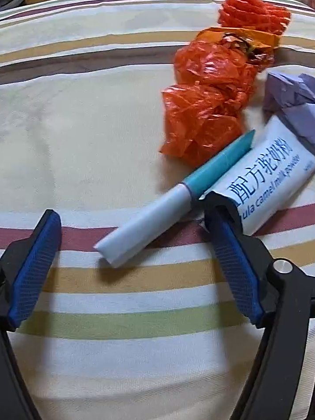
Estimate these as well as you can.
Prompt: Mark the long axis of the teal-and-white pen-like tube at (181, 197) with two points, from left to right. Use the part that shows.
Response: (103, 258) and (254, 132)

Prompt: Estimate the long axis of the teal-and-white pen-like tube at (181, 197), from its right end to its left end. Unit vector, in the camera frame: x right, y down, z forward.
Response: (-0.76, 0.61, -0.21)

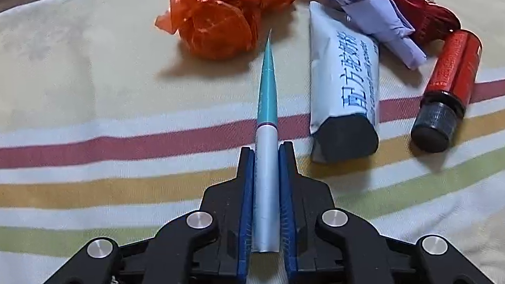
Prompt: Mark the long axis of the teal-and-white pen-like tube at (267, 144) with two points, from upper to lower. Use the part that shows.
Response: (268, 36) and (266, 252)

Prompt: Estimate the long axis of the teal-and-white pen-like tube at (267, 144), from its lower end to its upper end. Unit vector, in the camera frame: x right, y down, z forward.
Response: (0.04, -0.82, 0.57)

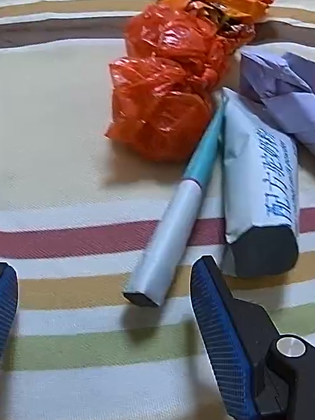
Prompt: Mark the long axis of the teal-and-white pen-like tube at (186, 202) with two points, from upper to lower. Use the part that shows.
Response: (228, 96) and (139, 306)

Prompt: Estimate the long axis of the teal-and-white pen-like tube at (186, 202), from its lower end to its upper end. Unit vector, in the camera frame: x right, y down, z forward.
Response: (0.35, -0.73, 0.58)

